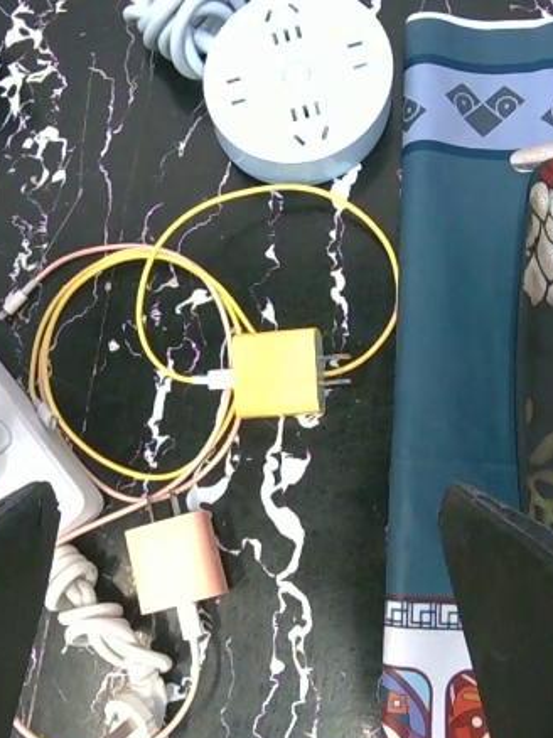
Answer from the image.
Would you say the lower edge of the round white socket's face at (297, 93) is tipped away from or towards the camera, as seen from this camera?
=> towards
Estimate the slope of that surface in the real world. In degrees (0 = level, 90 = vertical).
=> 6°
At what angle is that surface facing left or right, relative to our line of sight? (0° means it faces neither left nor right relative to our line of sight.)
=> 6° left
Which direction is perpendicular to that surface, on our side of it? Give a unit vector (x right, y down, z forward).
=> x=-0.11, y=-0.15, z=-0.98
